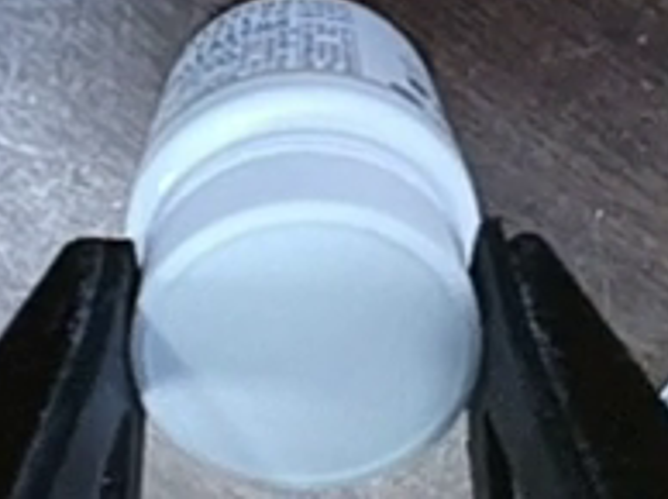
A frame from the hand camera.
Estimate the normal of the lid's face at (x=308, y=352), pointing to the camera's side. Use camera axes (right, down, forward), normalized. [0.07, 0.41, -0.91]
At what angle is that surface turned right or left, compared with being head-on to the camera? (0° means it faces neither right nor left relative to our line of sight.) Right by 3°.
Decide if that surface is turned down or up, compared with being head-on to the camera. Down.
